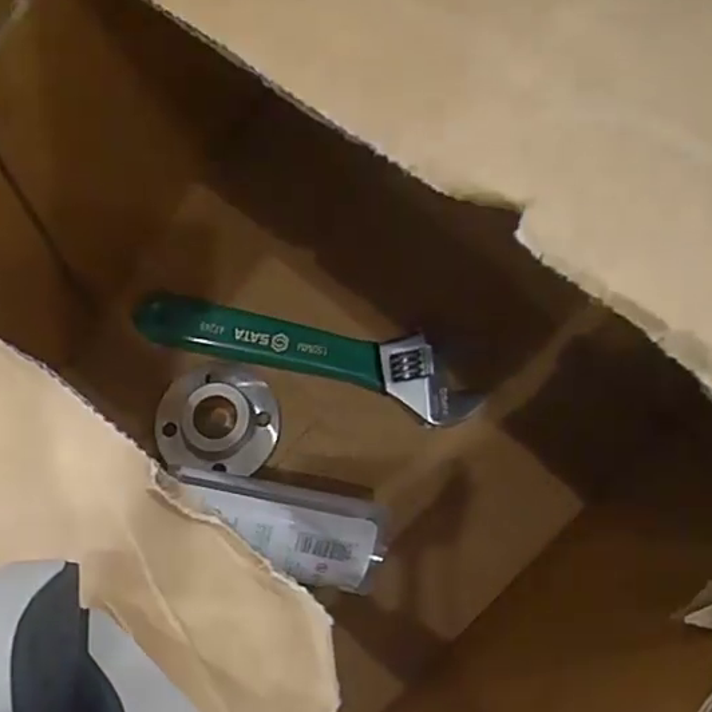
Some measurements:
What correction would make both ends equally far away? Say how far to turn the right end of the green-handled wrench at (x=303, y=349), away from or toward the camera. Turn it 1° toward the camera.
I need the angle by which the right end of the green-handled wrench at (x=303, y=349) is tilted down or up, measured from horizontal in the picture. 13° down.
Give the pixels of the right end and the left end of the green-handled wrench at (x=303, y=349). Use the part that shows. (x=486, y=394) and (x=134, y=310)
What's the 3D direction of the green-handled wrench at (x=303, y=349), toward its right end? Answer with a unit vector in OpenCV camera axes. [0.95, 0.28, 0.09]
